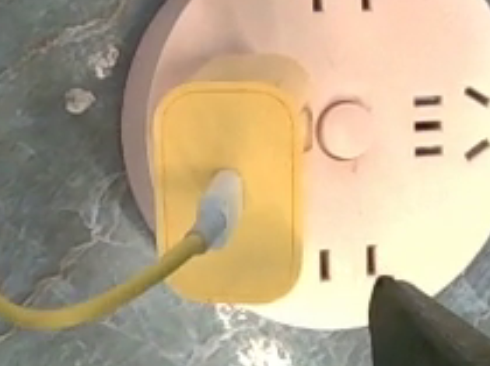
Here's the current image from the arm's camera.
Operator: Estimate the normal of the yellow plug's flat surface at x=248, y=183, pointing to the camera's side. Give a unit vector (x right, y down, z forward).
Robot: [-0.08, 0.23, -0.97]
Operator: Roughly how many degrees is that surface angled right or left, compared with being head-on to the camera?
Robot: 4° left
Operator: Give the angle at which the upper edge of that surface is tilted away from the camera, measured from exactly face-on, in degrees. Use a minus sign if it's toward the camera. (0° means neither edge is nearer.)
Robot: -13
